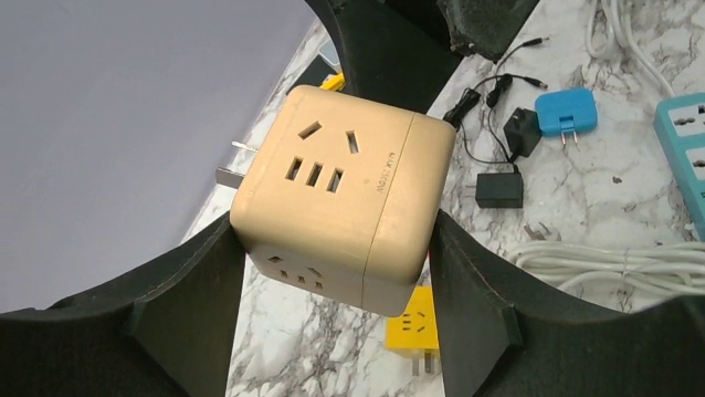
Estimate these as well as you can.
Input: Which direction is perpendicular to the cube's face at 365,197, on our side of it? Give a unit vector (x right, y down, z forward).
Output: x=-0.05, y=-0.40, z=-0.92
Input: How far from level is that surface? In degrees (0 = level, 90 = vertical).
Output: 23 deg
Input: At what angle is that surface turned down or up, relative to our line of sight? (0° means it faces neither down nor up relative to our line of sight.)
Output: 24 deg up
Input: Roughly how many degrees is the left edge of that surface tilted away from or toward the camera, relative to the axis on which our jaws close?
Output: 2 deg away from the camera
